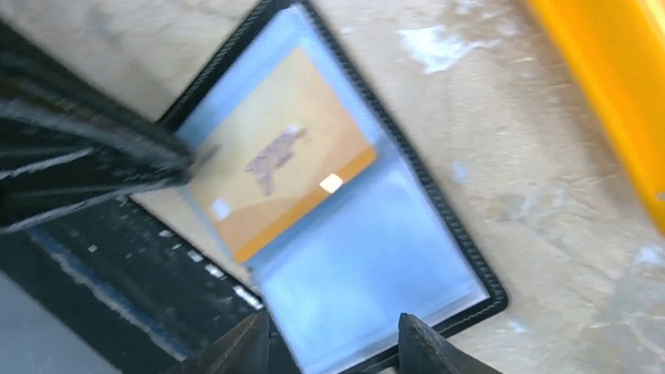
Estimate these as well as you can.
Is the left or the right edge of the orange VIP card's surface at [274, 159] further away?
left
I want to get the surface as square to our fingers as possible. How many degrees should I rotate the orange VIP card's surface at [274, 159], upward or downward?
turn it 34° down
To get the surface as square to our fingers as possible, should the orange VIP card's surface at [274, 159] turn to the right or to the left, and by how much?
turn it 25° right
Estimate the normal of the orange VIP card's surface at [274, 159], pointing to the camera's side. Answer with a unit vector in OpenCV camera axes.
x=-0.37, y=0.09, z=-0.92
